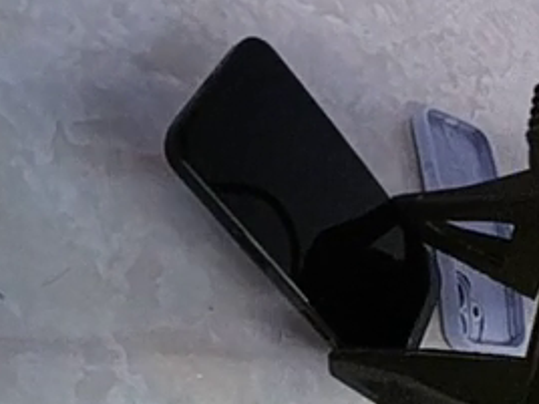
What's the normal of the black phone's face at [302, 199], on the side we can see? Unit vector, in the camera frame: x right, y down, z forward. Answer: [0.68, -0.20, -0.70]
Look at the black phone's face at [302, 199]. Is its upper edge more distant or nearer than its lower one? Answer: More distant.
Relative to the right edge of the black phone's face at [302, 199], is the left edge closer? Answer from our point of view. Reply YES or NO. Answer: YES
